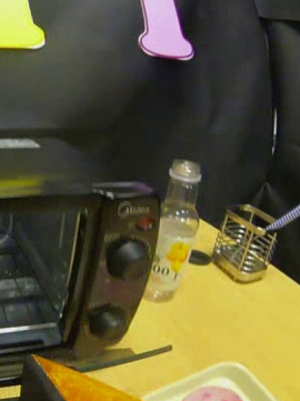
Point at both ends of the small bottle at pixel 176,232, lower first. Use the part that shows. 159,302 and 186,160
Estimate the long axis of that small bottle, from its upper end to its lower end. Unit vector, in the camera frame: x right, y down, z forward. x=-0.13, y=0.99, z=0.10
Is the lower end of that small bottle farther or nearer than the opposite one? Farther.
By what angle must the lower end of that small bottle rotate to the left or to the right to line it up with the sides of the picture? Turn it 11 degrees to the right.
